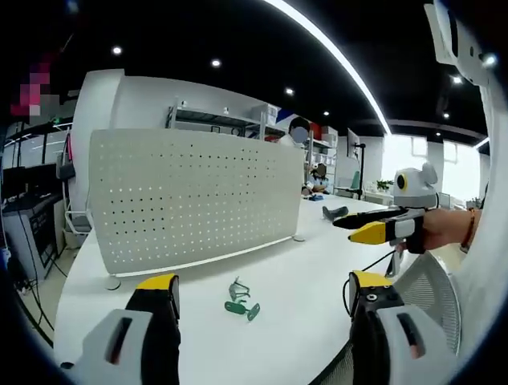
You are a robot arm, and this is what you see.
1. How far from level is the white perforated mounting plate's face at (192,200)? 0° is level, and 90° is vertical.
90°
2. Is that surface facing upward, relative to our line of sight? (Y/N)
N
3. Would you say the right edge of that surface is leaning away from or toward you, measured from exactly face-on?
Away from me
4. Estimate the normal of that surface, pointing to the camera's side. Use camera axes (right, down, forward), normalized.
[0.59, 0.17, -0.79]
